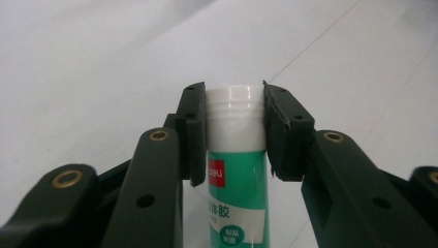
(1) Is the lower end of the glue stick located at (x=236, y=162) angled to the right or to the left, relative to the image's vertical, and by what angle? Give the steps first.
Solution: Ends: lower (x=239, y=247); upper (x=233, y=86)
Result: 2° right.
